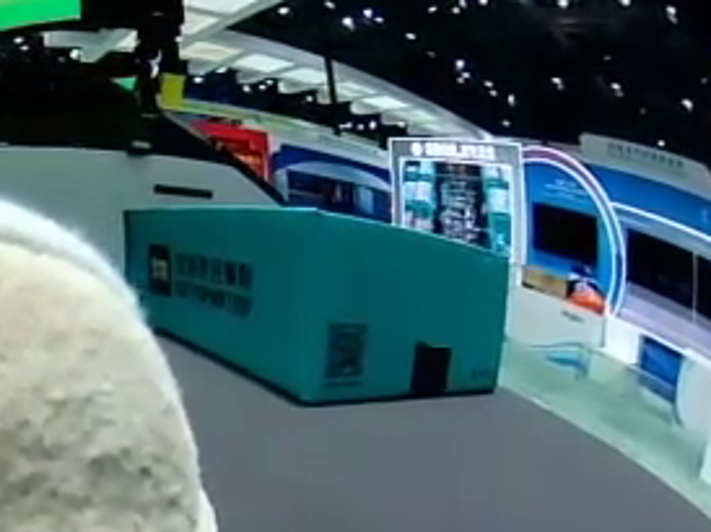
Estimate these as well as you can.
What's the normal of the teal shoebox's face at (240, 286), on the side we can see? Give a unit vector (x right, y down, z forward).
(-0.70, -0.05, -0.71)
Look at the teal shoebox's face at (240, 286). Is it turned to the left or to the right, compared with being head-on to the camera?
Left.
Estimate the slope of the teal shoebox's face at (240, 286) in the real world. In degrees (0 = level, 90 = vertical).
89°.
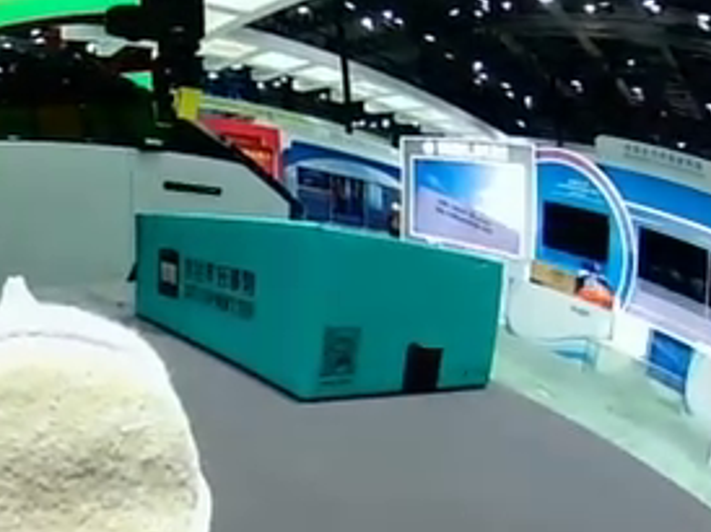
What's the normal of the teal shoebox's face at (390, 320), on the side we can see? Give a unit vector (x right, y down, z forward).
(0.69, 0.10, -0.72)
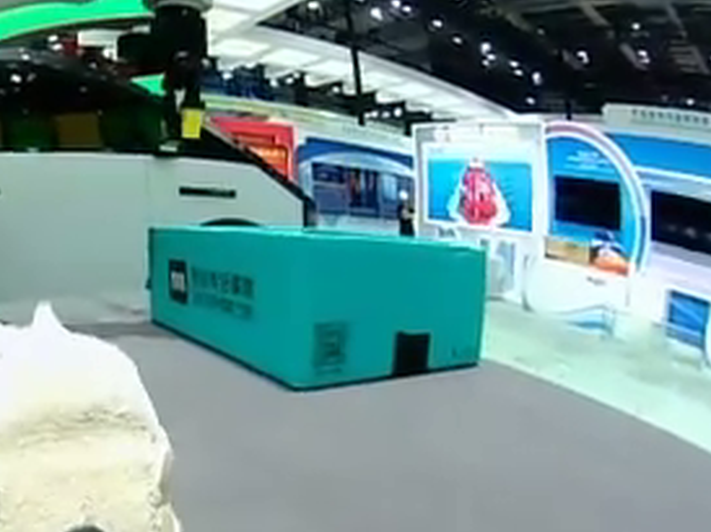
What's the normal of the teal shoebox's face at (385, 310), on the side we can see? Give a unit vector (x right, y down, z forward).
(0.67, 0.07, -0.74)
